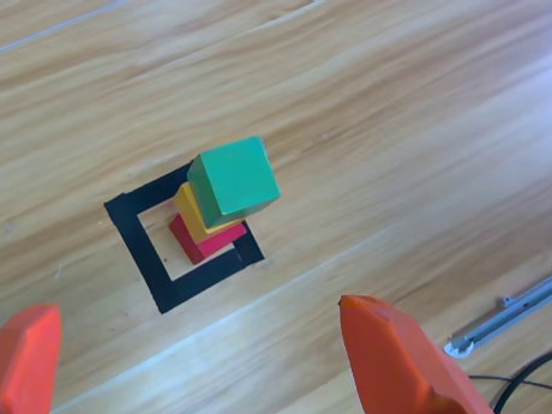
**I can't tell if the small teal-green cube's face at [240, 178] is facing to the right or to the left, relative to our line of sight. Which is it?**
Right

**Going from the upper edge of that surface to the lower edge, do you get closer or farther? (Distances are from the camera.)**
Closer

